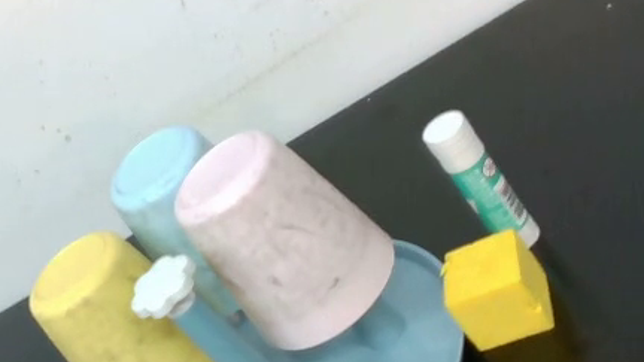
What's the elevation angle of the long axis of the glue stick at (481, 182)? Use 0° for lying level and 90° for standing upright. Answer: 83 degrees
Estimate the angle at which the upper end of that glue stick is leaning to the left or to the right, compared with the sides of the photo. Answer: to the left by 39 degrees
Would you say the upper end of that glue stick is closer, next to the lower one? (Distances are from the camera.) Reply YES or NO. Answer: YES
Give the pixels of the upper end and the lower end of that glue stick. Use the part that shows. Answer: (431, 120) and (532, 245)
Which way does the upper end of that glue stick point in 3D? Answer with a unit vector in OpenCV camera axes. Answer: [-0.59, -0.67, -0.45]
